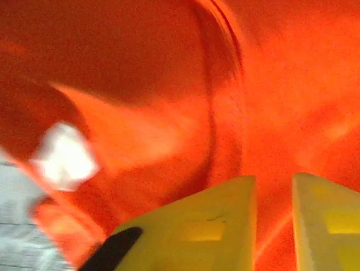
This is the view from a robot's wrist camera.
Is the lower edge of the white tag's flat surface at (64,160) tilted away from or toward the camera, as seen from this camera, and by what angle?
25° away

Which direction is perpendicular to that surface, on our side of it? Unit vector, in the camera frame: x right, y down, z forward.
[0.13, 0.37, -0.92]

